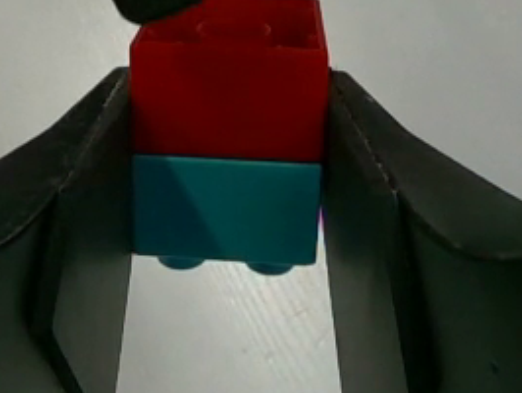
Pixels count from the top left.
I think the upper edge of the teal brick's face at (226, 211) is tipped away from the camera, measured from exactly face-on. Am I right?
no
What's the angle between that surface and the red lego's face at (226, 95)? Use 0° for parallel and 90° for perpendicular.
1°
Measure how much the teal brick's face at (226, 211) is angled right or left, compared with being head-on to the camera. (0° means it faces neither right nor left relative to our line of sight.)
2° left
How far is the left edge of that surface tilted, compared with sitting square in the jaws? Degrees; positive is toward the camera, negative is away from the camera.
-1
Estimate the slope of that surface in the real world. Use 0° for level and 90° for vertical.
48°
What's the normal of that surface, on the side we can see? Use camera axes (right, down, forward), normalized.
[0.01, 0.45, -0.89]
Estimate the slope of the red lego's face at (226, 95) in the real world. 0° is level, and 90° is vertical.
49°
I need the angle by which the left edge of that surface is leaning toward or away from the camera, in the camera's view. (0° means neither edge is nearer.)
3° away
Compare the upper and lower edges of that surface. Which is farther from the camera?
lower
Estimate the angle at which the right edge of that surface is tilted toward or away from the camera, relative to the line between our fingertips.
2° toward
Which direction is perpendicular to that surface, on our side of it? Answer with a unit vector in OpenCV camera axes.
[-0.01, 0.47, -0.88]
